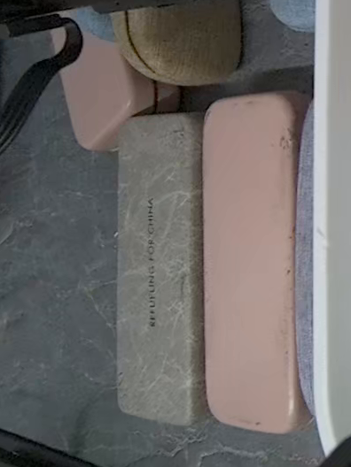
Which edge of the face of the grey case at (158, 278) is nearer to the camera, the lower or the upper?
the upper edge
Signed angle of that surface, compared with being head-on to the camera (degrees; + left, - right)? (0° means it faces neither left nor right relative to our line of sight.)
58
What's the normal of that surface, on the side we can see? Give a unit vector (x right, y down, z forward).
[-0.83, 0.08, -0.55]
